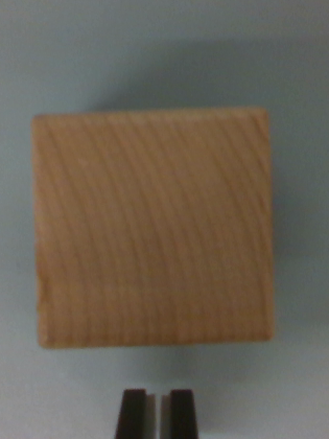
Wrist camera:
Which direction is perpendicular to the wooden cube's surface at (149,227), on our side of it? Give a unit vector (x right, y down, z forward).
(0.03, 0.07, -1.00)

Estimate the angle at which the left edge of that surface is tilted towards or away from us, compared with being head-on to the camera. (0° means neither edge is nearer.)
1 deg towards us

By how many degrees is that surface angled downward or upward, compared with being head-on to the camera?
4 deg downward

